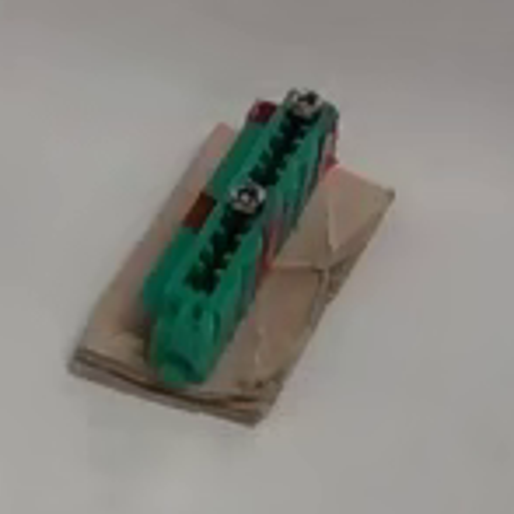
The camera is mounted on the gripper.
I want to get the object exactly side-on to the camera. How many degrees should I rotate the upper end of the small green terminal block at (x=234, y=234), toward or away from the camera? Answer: turn it toward the camera by 38°
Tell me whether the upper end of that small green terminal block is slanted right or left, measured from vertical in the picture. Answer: right
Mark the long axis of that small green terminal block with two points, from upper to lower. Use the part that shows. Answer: (x=312, y=93) and (x=153, y=377)
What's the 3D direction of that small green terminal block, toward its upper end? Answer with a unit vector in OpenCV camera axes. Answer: (0.38, -0.70, 0.60)
